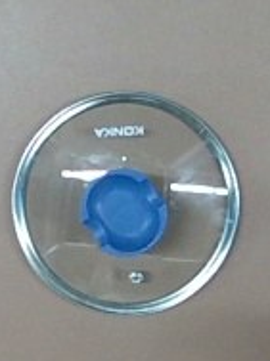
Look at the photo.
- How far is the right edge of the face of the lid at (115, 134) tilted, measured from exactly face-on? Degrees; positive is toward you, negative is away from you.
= 2
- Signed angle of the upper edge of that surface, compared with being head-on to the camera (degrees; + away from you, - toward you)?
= -2
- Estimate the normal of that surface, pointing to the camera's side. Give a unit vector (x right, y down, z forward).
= [-0.01, 0.09, -1.00]
